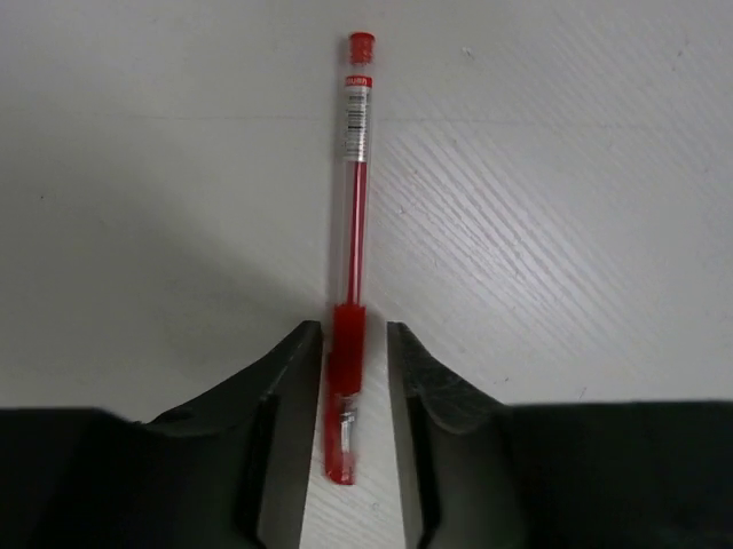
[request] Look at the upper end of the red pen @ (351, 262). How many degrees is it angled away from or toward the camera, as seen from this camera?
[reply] toward by 5 deg
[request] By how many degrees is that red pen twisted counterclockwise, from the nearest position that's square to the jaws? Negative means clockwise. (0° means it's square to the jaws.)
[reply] -5
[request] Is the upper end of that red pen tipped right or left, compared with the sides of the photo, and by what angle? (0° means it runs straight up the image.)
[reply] right by 3 deg
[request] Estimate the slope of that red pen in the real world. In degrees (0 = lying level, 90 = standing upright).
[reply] 2 deg
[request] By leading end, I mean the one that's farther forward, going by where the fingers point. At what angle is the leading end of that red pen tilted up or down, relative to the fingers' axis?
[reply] up by 46 deg
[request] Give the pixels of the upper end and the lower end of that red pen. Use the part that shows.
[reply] (362, 32) and (340, 484)
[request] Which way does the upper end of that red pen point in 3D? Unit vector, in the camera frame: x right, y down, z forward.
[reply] (0.05, -0.99, -0.10)
